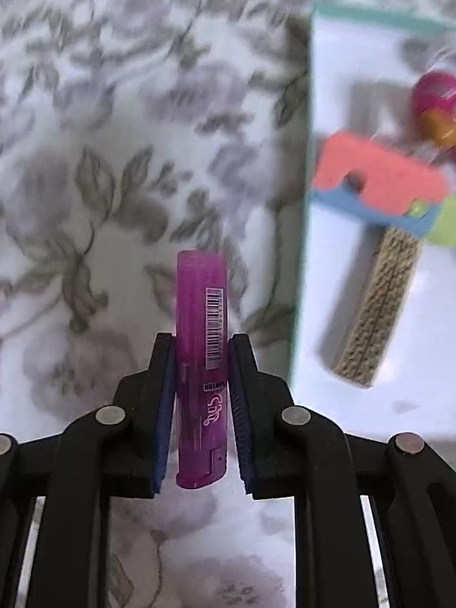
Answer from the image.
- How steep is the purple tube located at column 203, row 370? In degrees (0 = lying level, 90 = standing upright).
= 6 degrees.
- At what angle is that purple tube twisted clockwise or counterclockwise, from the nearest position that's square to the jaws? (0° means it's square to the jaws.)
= 1 degree CCW.
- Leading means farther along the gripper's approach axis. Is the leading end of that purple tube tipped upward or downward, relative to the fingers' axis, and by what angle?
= 63 degrees up.
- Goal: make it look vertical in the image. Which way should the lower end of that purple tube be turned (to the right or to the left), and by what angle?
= 0 degrees.
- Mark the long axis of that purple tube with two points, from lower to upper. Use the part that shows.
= column 203, row 488 and column 201, row 251
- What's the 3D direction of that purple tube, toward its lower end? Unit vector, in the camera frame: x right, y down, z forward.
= [0.02, 1.00, -0.06]
